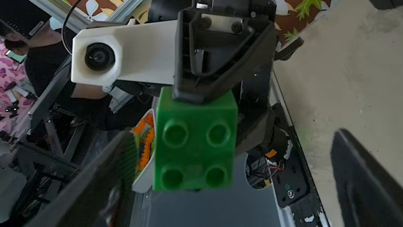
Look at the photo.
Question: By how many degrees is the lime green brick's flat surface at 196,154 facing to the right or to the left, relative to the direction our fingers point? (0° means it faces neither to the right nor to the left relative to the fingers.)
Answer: 10° right

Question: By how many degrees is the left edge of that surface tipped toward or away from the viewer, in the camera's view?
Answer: 2° toward

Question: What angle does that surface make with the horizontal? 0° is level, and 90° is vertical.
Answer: 71°

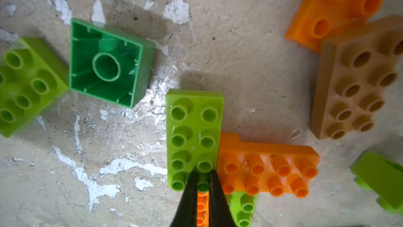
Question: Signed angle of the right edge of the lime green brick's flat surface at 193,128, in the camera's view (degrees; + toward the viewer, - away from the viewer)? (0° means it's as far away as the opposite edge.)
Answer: 5

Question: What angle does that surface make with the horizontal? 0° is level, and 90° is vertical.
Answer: 4°

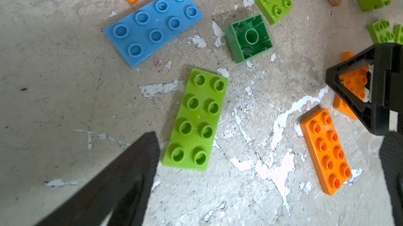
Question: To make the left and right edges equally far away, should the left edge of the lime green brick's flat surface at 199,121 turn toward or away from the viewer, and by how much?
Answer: Turn it 13° away from the viewer

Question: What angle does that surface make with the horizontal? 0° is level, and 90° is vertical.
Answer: 0°

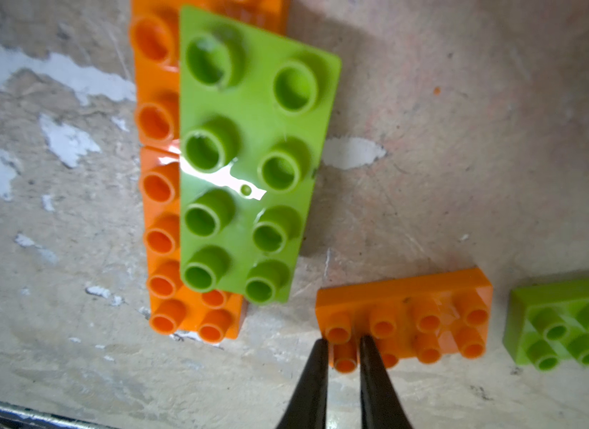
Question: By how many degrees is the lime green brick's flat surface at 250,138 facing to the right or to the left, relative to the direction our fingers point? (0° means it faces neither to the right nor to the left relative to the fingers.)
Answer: 0°

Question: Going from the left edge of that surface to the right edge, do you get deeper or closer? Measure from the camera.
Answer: Closer

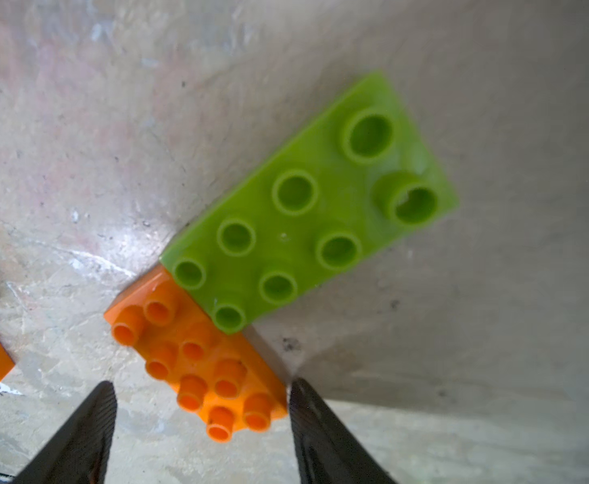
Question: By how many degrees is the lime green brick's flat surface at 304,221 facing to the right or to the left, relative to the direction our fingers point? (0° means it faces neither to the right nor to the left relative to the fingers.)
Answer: 15° left

